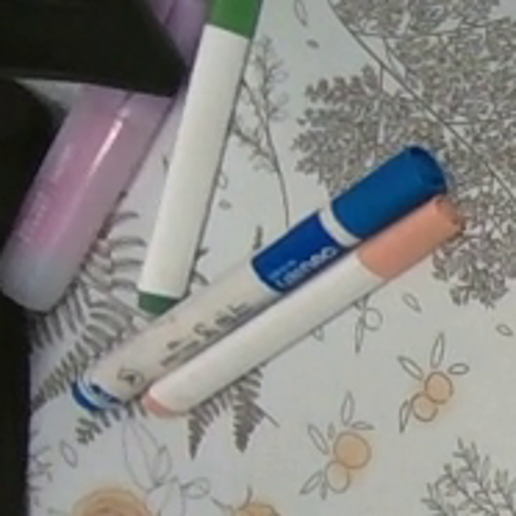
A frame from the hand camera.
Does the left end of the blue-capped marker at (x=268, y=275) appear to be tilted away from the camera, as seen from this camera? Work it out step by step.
Ends: left (x=80, y=402); right (x=436, y=162)
Axis, right to left (right, down, forward): [-0.65, 0.52, 0.56]
Result: yes
